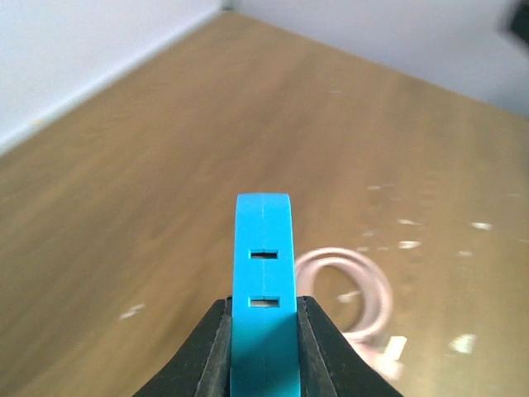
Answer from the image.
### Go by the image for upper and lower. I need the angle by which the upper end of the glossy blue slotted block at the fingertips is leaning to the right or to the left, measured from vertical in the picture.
Left by 1 deg.

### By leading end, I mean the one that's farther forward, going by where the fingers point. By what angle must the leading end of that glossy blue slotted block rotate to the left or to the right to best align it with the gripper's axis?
0 deg.

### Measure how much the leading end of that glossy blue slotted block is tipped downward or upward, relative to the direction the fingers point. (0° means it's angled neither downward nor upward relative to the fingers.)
Up by 36 deg.

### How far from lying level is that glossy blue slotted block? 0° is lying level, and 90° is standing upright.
9 deg.

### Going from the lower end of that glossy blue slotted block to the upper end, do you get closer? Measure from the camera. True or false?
False.

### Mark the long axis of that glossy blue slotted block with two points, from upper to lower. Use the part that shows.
(262, 193) and (265, 396)

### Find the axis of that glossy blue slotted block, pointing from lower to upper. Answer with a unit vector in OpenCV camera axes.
(-0.02, -0.87, 0.49)

